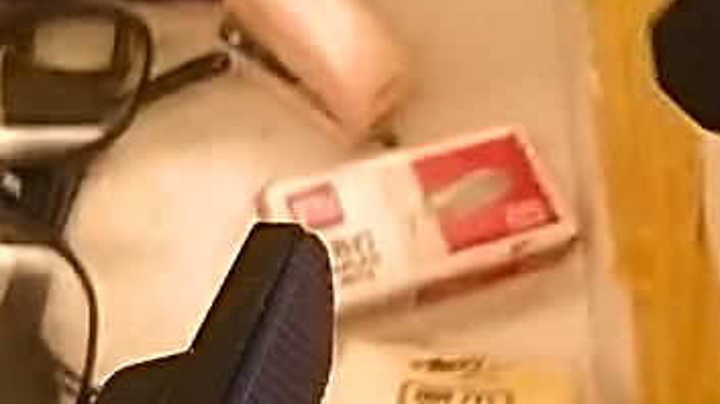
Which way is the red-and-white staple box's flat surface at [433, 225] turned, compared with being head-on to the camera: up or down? Up
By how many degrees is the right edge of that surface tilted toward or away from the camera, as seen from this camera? Away by 6 deg
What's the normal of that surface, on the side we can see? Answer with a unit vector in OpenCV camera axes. (0.04, -0.48, -0.88)
